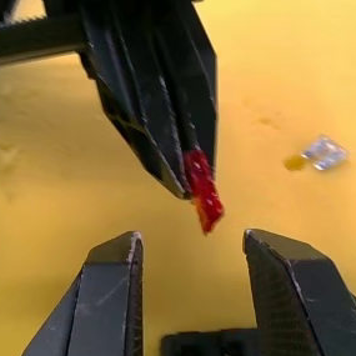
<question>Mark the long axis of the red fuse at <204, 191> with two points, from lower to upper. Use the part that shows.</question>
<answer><214, 231> and <193, 150></answer>
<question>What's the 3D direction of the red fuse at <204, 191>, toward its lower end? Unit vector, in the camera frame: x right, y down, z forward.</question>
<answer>x=0.22, y=0.88, z=-0.42</answer>
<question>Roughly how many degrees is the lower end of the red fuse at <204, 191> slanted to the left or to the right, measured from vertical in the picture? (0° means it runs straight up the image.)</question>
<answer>Right by 15 deg.</answer>
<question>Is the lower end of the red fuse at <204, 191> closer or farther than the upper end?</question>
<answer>Closer.</answer>
